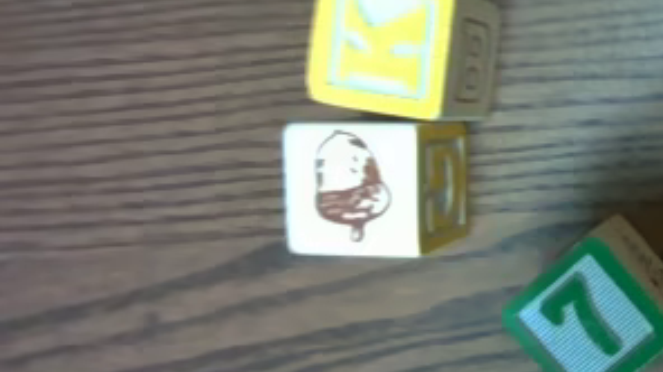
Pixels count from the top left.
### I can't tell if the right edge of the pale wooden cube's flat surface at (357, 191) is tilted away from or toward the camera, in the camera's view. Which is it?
Toward

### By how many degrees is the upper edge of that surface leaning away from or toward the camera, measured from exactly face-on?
Toward by 8°

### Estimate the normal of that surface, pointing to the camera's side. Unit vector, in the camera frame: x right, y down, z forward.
x=-0.51, y=0.11, z=-0.85

